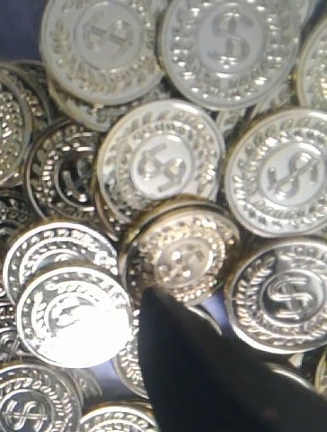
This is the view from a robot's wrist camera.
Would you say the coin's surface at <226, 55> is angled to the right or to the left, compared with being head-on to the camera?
right
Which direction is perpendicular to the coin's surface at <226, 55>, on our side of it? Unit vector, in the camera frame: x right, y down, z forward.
[0.22, 0.21, -0.95]
